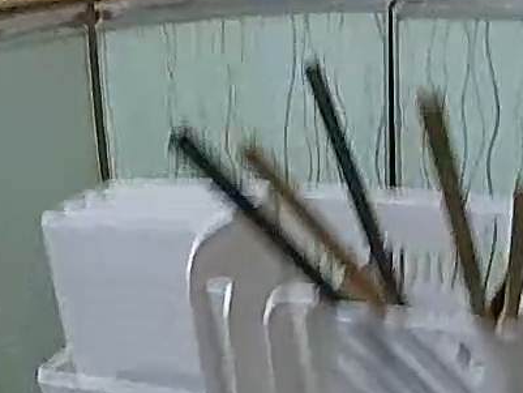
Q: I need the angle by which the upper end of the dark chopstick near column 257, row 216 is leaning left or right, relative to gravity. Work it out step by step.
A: Ends: upper column 175, row 132; lower column 339, row 301
Axis, lower to upper (right, down, forward): (-0.64, -0.68, -0.37)
Up: (-0.08, -0.97, -0.25)
Result: 36 deg left
